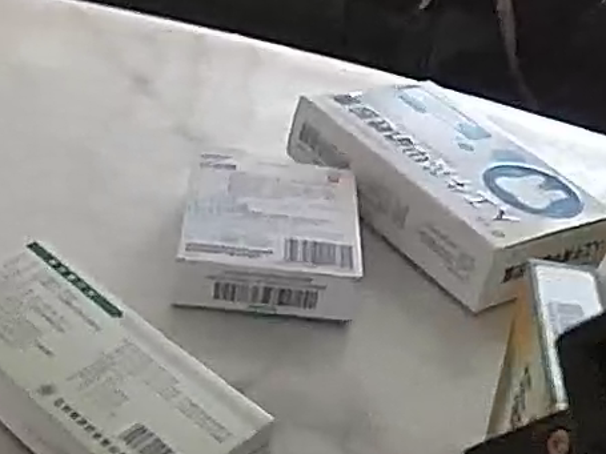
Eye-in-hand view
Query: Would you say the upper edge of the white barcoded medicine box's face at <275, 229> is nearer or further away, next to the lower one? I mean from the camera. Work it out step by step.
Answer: Normal (right, down, forward): [0.16, -0.83, -0.53]
Result: Further away
